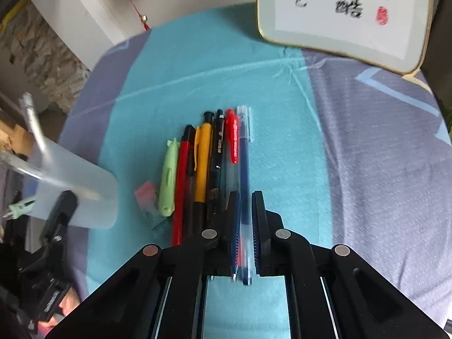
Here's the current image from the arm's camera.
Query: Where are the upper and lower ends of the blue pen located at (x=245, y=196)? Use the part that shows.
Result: (x=242, y=106) and (x=248, y=285)
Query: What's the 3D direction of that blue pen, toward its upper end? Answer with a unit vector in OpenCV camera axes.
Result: [0.01, -0.95, 0.32]
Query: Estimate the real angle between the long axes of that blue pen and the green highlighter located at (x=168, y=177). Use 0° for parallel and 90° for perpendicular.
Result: 5°
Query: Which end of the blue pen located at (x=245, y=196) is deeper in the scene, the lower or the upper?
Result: Upper
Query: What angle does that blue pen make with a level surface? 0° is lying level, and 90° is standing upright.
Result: 2°
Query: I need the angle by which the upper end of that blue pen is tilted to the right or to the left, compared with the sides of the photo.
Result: Left by 2°
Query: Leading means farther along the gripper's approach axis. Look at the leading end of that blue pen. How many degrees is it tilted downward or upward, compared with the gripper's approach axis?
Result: Up by 50°
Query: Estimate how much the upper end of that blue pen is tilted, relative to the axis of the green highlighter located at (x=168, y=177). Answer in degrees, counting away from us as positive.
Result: -4
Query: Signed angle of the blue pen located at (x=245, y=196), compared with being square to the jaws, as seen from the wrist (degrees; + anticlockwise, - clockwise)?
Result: 2
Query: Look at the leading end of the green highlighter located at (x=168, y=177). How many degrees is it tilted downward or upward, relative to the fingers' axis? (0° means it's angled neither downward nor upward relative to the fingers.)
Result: Up by 45°
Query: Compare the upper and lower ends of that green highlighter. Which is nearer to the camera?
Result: Lower
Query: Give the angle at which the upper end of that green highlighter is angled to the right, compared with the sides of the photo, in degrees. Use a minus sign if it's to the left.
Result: 7
